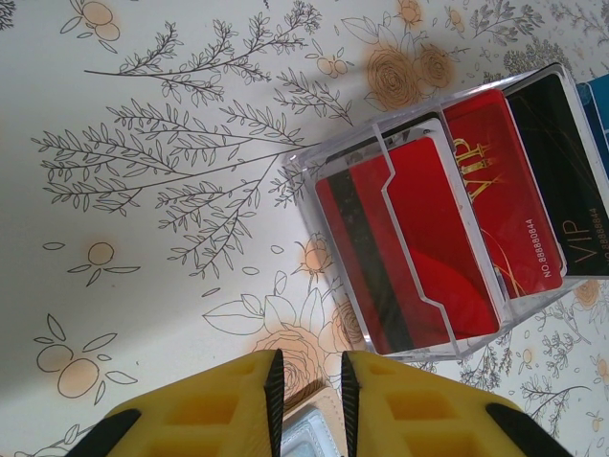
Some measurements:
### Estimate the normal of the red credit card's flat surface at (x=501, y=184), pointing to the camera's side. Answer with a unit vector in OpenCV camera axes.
[-0.23, 0.07, -0.97]

